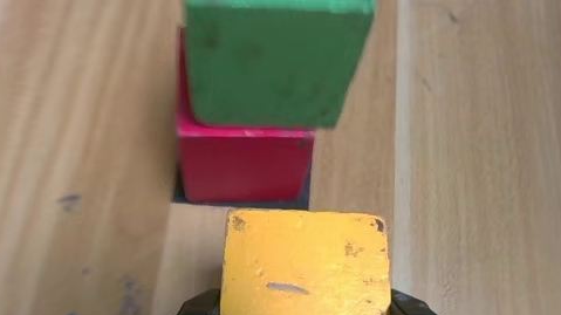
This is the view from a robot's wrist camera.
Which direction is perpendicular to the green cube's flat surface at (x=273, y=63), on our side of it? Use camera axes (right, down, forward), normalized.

(0.04, 0.83, -0.56)

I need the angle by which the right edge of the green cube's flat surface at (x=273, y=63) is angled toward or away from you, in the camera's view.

3 deg away from me

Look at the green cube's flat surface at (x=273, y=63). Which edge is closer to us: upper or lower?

the upper edge

